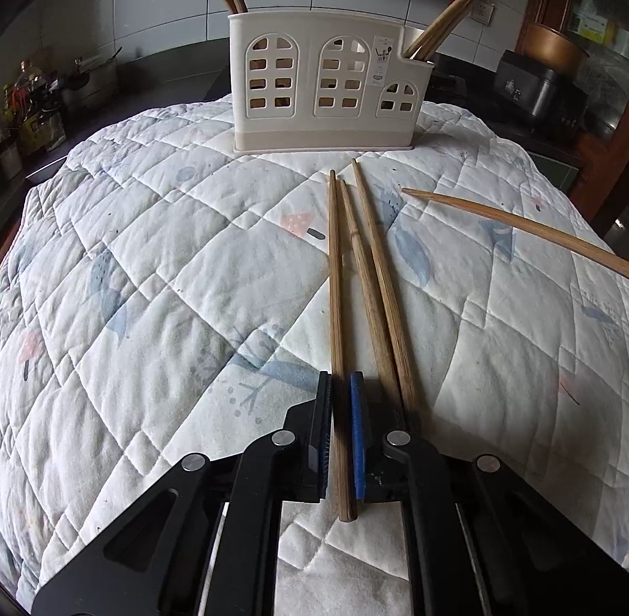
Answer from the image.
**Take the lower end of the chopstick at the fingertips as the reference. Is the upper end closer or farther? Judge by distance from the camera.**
farther

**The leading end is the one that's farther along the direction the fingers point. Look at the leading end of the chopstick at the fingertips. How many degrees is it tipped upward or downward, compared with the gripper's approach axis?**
40° up

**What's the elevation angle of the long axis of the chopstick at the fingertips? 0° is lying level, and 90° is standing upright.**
1°

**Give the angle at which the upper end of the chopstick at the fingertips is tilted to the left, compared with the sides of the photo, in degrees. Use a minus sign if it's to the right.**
2

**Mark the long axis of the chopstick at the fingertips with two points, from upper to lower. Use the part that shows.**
column 332, row 169 and column 344, row 522

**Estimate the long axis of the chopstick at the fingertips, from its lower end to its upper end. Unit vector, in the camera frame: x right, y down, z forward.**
(0.02, -0.82, 0.57)

